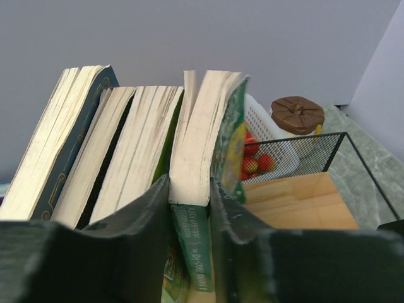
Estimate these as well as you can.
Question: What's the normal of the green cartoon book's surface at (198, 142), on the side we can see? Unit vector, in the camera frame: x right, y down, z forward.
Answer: [-0.07, -0.64, -0.77]

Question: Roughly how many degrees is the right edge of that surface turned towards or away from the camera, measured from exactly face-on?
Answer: Towards by 6 degrees.

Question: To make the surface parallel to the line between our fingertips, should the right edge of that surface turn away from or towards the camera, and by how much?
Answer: Turn it away from the camera by 4 degrees.

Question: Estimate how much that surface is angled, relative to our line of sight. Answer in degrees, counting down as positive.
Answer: -42

